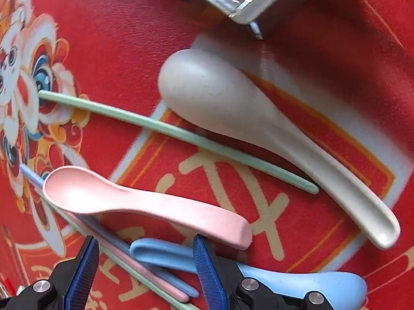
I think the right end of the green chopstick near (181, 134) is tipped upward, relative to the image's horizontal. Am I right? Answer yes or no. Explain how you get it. Ends: right (318, 192); left (38, 93)
Result: No
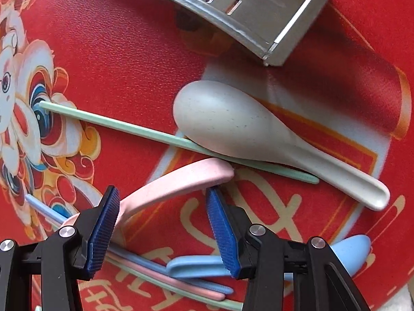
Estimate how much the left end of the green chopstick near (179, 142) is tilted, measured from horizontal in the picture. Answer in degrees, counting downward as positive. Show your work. Ends: left (38, 103); right (318, 182)
Result: -16
